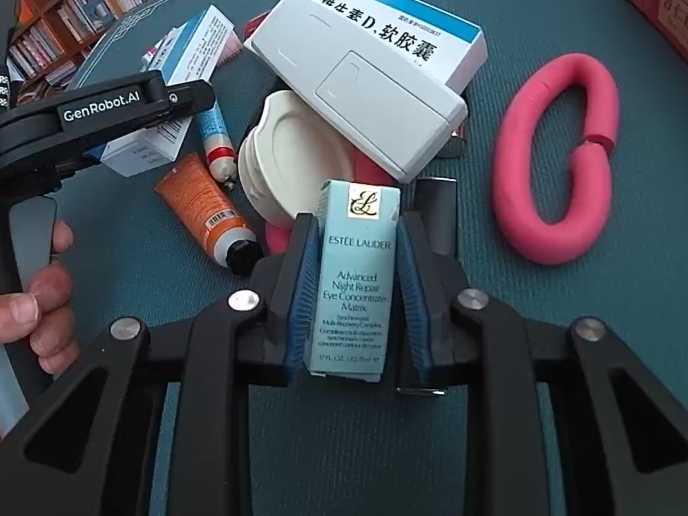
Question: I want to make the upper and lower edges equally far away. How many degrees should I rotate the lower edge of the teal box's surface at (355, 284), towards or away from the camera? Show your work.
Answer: Normal (right, down, forward): (0.13, 0.12, -0.98)
Result: Turn it towards the camera by 11 deg.

